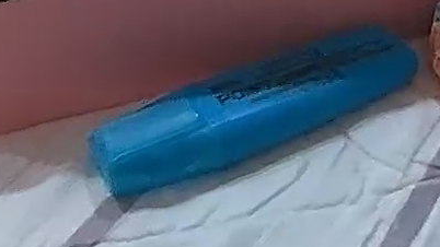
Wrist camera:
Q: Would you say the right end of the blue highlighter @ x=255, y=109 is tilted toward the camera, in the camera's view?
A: No
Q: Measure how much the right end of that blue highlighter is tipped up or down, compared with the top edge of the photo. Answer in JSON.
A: {"direction": "up", "degrees": 22}
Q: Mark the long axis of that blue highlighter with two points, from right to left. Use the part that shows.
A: x=412, y=46 and x=97, y=173
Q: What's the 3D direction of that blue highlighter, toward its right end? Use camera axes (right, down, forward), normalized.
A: (0.86, -0.35, 0.37)
